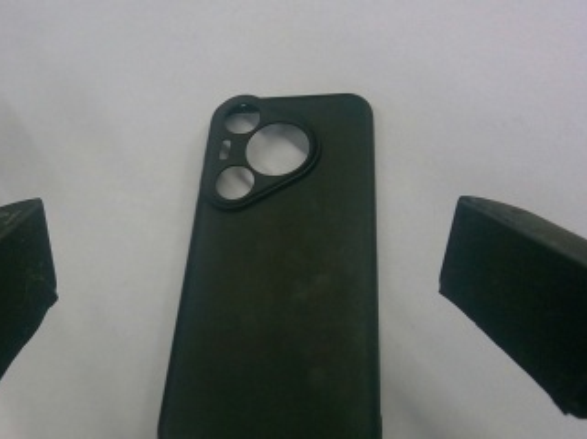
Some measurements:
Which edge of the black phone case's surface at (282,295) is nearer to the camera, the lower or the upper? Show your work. Normal (right, down, forward): (-0.06, -0.42, -0.91)
Result: Lower.
